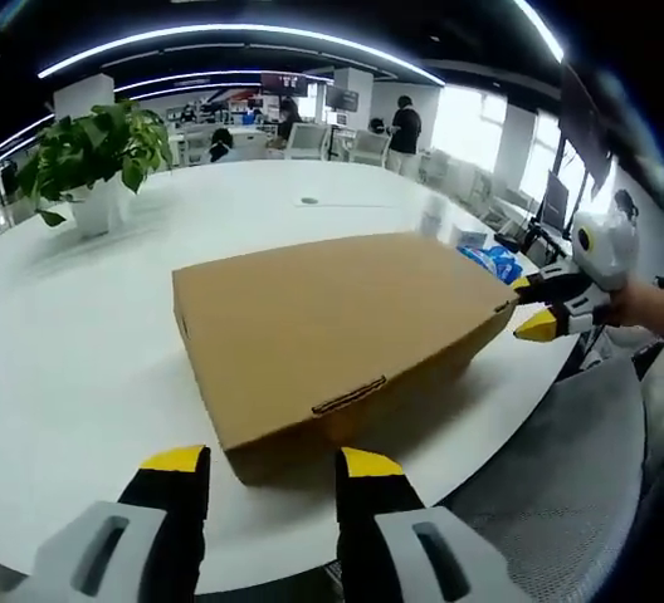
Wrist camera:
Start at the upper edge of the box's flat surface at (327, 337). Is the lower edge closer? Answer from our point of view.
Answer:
yes
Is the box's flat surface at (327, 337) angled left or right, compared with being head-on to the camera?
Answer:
right
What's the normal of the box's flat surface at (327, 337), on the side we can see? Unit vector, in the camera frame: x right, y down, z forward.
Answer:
x=0.14, y=-0.80, z=-0.59
